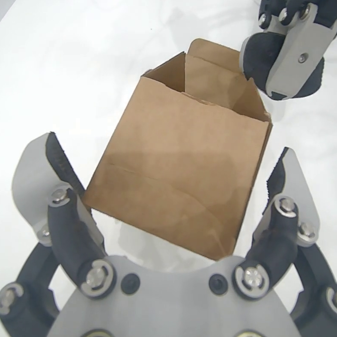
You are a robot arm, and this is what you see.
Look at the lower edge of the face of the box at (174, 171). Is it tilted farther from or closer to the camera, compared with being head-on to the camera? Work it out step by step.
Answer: Normal (right, down, forward): x=-0.01, y=-0.19, z=-0.98
Result: closer
